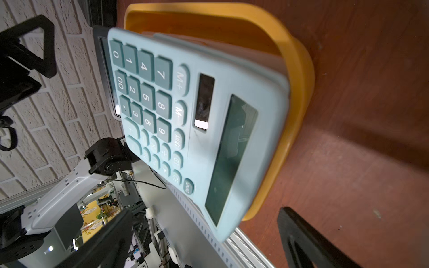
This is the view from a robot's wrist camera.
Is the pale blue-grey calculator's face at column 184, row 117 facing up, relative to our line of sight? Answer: Nope.
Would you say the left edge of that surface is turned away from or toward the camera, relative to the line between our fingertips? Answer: Away.
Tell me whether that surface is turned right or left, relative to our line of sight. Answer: Left.
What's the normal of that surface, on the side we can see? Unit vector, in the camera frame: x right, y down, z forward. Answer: [-0.50, 0.37, -0.78]
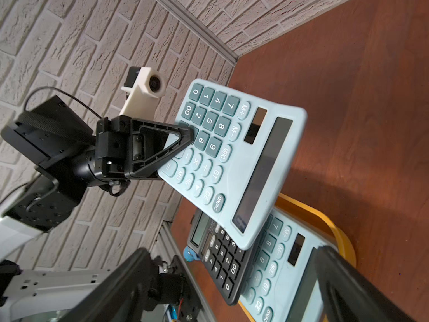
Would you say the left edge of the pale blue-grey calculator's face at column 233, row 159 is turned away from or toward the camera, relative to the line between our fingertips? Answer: Away.
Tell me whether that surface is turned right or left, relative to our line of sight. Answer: Left.
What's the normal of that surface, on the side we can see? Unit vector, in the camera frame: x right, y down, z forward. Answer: [-0.62, -0.21, -0.76]
